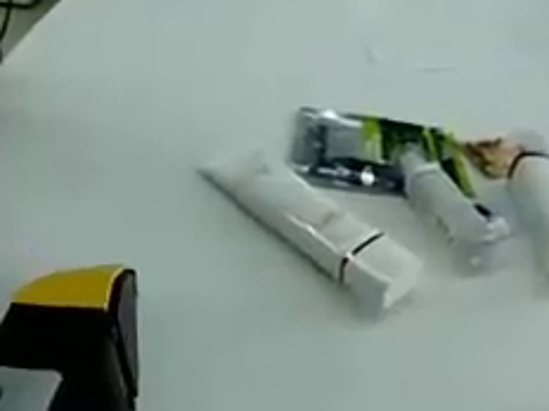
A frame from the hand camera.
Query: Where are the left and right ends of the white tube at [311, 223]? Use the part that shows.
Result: [217, 149] and [409, 292]
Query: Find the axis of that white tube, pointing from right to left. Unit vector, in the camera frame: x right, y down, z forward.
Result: x=-0.58, y=-0.47, z=0.66
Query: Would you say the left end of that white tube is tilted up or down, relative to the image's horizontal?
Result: Up
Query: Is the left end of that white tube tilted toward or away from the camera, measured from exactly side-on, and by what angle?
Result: 39 deg away
